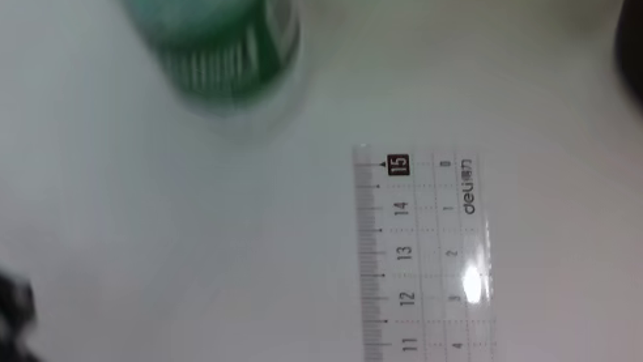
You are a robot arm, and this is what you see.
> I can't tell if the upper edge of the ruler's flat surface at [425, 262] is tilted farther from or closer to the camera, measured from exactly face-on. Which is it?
farther from the camera
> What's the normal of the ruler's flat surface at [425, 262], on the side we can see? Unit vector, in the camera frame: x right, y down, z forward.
(-0.15, -0.32, -0.93)
